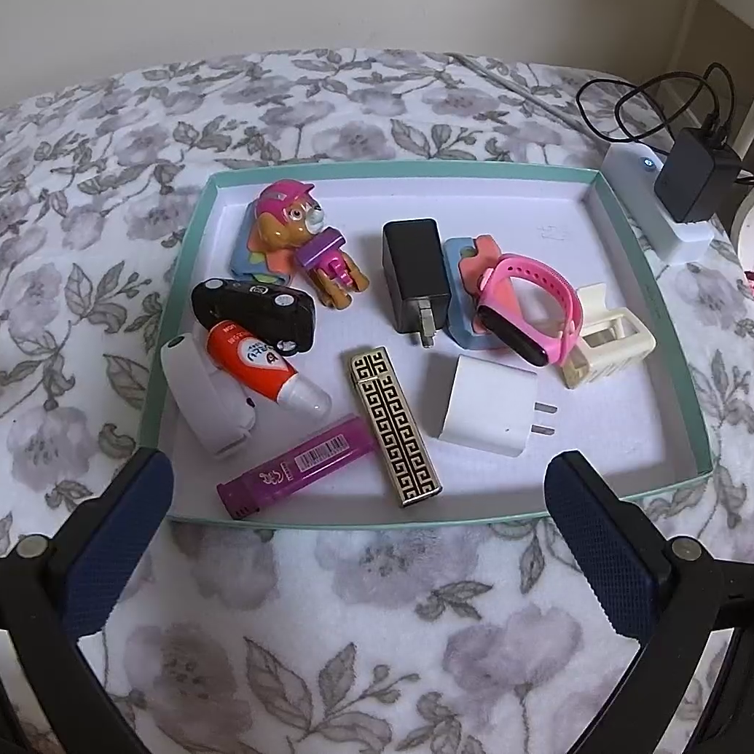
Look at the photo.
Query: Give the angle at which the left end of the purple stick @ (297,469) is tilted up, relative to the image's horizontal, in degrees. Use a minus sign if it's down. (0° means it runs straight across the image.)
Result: -29
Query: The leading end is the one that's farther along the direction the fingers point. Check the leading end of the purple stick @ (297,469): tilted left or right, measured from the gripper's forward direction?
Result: Right.
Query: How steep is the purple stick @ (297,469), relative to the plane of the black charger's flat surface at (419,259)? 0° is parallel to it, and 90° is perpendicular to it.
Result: 1 deg.
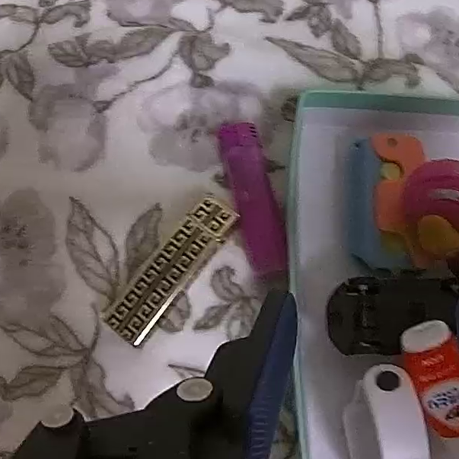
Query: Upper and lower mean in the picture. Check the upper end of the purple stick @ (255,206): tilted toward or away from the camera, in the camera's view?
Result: Away.
